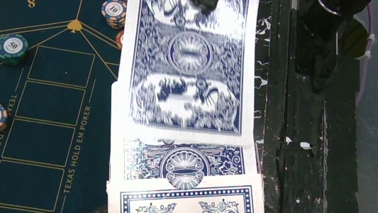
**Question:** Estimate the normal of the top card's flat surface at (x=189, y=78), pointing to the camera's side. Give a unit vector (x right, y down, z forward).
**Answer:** [0.03, -0.43, -0.90]

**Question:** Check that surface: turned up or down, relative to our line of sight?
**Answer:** Up

